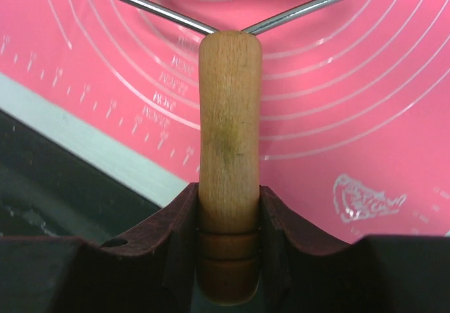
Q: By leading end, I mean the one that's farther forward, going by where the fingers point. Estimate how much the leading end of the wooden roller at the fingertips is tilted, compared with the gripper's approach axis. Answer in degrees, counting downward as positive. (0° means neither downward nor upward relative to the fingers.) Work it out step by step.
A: Ends: upper (228, 30); lower (230, 304)
Axis, lower to upper (right, down, forward): x=-0.01, y=-1.00, z=0.02
Fingers: x=0.02, y=-0.77, z=0.64
Result: -39
